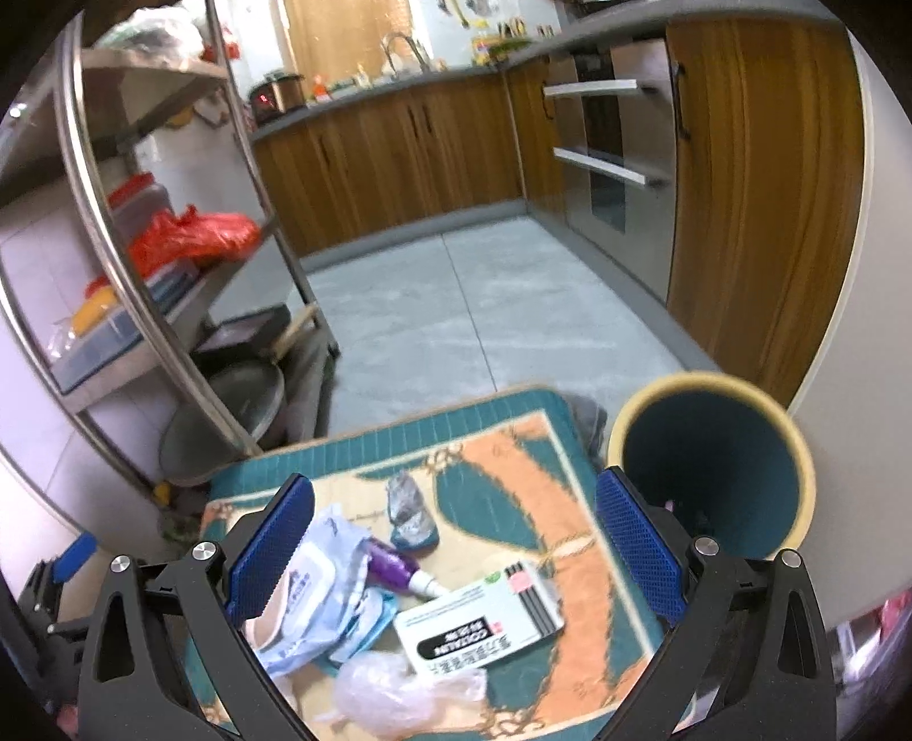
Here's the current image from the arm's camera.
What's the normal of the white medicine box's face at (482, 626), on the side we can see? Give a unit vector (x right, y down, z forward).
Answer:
(-0.12, -0.55, -0.83)
